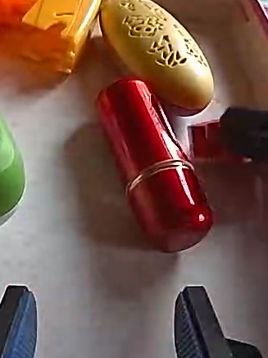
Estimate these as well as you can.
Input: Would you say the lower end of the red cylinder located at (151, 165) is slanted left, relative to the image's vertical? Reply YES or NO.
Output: NO
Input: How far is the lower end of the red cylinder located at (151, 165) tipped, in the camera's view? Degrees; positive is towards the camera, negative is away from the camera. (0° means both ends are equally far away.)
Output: 30
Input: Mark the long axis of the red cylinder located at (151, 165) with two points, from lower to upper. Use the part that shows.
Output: (189, 246) and (112, 83)
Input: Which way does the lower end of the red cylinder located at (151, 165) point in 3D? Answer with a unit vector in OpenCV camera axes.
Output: [0.35, 0.80, -0.48]
